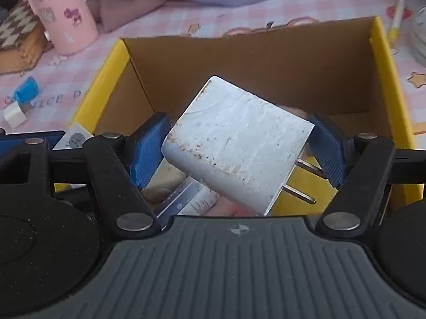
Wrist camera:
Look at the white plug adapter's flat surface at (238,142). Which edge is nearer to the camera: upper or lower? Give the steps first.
Normal (right, down, forward): x=-0.09, y=-0.32, z=-0.94
Result: lower
